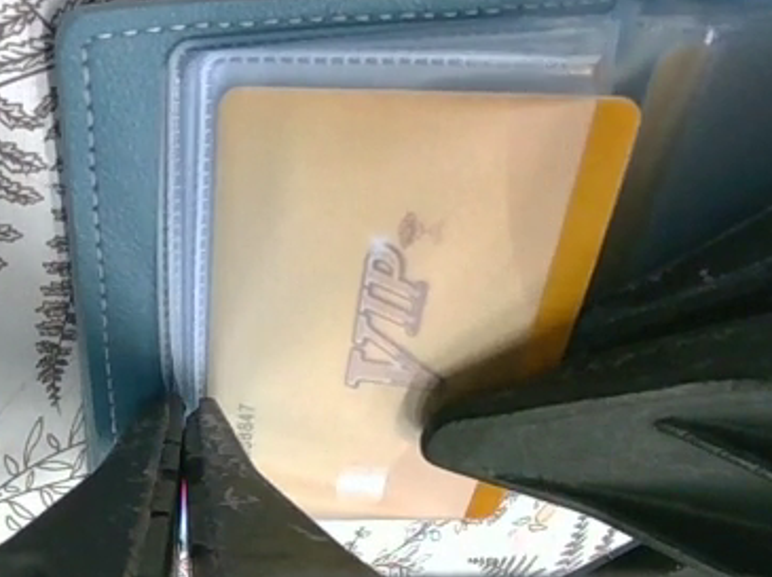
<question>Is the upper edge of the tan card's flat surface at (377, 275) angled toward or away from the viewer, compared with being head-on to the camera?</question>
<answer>toward</answer>
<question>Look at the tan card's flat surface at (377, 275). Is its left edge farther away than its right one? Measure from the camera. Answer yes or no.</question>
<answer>no</answer>
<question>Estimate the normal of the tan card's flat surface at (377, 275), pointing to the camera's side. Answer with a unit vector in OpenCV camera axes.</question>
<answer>[0.24, 0.57, -0.78]</answer>
